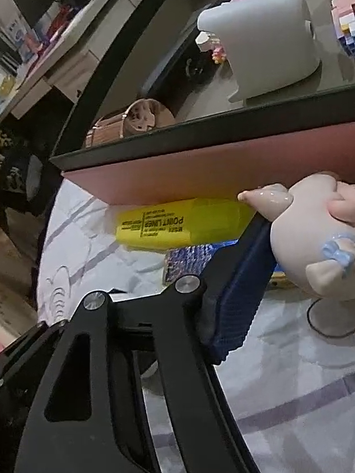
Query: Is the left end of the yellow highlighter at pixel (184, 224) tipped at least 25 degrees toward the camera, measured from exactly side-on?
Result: no
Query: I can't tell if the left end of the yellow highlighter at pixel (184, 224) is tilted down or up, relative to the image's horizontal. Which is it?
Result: down
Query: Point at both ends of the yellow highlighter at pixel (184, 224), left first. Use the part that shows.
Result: (115, 233) and (254, 213)
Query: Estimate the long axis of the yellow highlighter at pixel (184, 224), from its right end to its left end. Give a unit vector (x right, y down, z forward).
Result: [-0.67, 0.10, 0.74]
